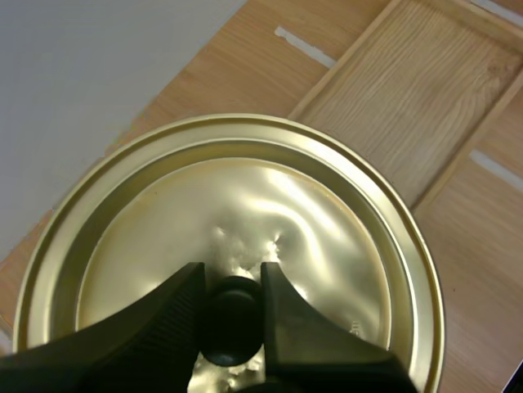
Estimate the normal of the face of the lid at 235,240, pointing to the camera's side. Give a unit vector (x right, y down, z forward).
[0.02, -0.13, -0.99]

